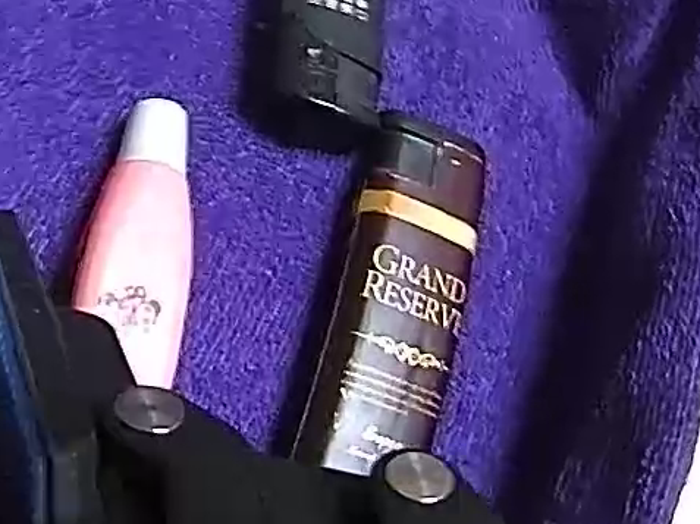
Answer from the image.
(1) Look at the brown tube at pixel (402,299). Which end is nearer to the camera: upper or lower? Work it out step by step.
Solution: Ends: lower (354,475); upper (435,120)
Axis, upper to lower (right, down, forward): (-0.20, 0.90, -0.38)
Result: The lower end
